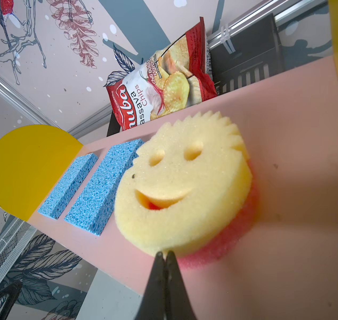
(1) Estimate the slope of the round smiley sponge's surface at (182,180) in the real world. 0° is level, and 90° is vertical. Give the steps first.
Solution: Normal (right, down, forward): x=-0.51, y=-0.63, z=-0.58
Up: x=-0.57, y=-0.61, z=-0.56
Result: 4°
